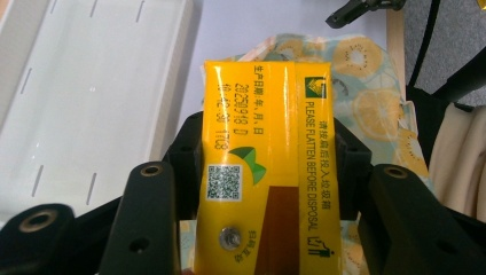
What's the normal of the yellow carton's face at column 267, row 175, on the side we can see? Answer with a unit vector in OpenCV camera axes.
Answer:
x=0.02, y=-0.22, z=-0.98
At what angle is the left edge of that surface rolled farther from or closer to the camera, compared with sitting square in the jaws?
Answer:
closer by 1°
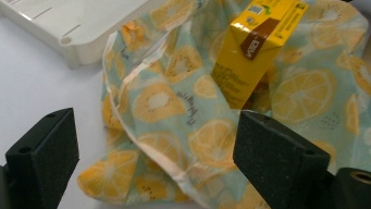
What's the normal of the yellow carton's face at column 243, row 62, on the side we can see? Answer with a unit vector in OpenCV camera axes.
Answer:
x=-0.48, y=0.62, z=-0.62
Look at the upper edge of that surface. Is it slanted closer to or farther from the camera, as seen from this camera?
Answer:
closer
